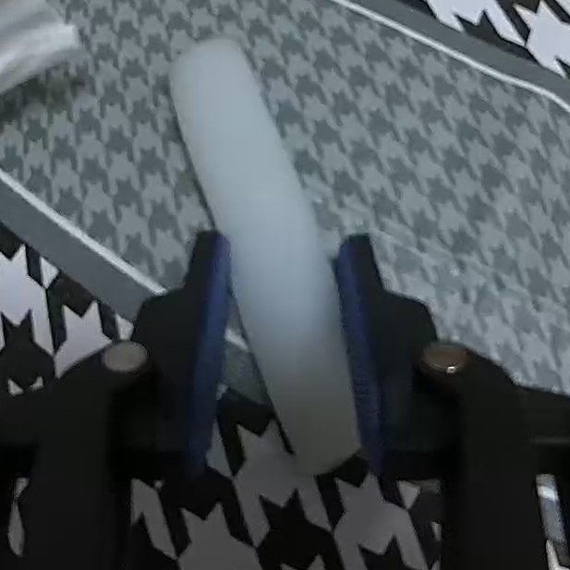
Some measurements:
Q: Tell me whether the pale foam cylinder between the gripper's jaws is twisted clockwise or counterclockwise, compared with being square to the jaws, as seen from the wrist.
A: counterclockwise
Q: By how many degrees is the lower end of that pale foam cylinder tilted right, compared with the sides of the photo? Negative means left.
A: 17
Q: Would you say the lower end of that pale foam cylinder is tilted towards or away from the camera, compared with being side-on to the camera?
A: towards the camera
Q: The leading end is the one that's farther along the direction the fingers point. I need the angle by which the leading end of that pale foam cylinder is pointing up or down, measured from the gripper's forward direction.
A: up by 44°
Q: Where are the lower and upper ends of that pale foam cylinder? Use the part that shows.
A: (340, 466) and (208, 40)
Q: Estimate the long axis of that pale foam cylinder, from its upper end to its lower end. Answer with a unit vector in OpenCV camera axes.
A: [0.29, 0.93, -0.22]
